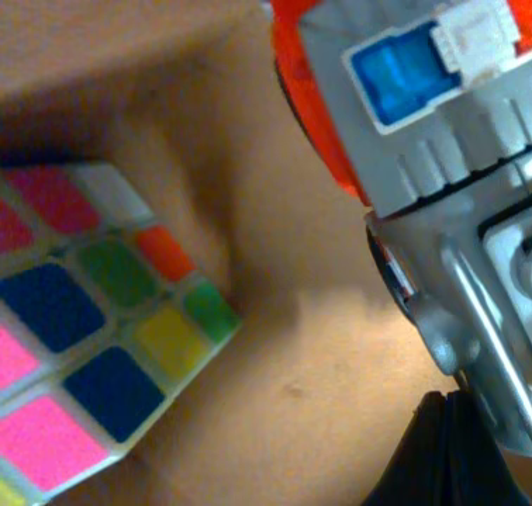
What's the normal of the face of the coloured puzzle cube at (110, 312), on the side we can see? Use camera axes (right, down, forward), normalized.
[0.75, -0.53, -0.39]

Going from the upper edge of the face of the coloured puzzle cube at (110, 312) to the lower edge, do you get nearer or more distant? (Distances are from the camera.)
nearer

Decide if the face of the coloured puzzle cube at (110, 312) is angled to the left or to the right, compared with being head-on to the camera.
right

